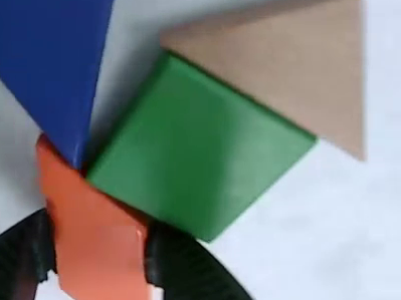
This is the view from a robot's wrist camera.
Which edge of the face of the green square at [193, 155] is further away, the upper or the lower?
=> lower
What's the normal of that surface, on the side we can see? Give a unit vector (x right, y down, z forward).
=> [0.00, 0.55, -0.84]
